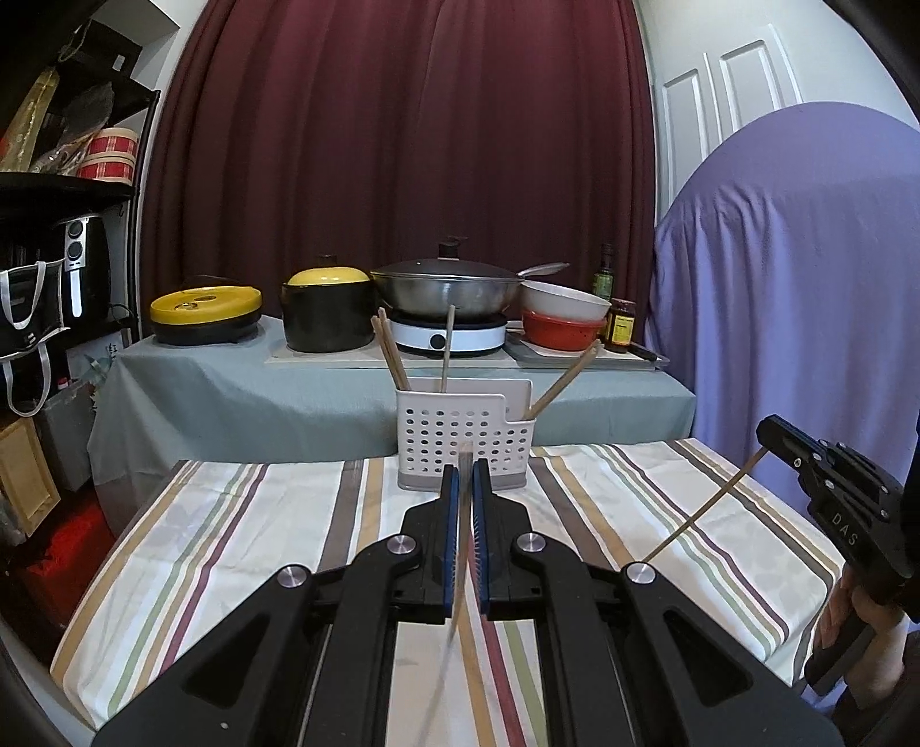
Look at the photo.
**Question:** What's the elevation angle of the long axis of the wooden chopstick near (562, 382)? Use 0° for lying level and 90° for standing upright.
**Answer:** 56°

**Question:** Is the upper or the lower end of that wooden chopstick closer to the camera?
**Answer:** the upper end

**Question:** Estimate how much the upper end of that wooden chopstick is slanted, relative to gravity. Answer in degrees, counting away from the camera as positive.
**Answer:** -11

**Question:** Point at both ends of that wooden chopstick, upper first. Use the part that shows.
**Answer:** (600, 342) and (524, 421)

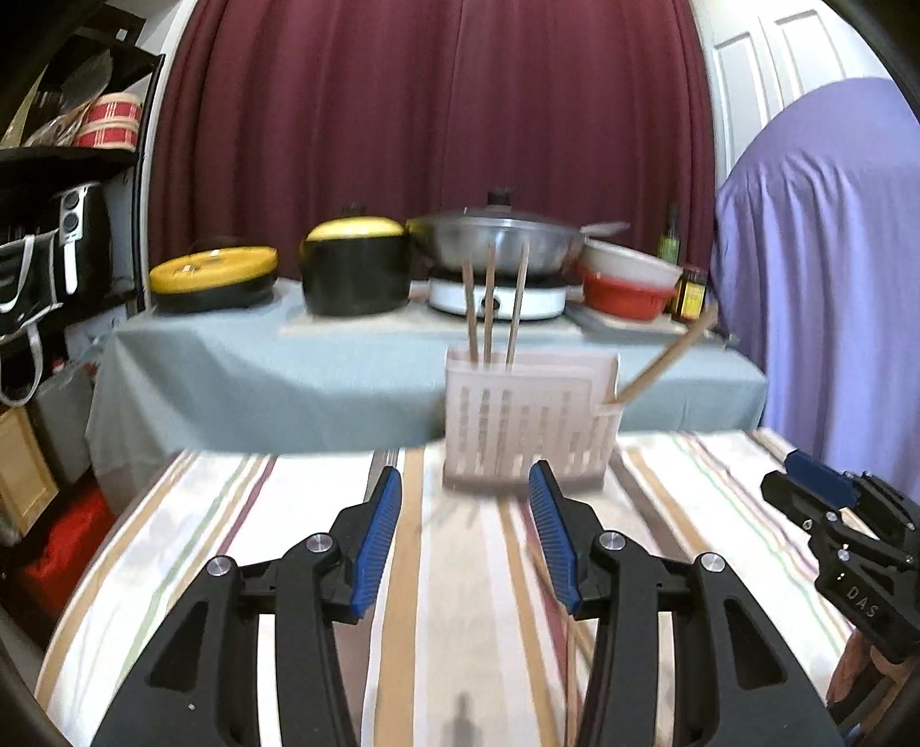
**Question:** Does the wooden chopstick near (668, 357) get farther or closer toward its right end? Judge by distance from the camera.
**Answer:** closer

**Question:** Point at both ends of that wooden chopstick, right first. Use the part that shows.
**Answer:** (719, 307) and (615, 406)

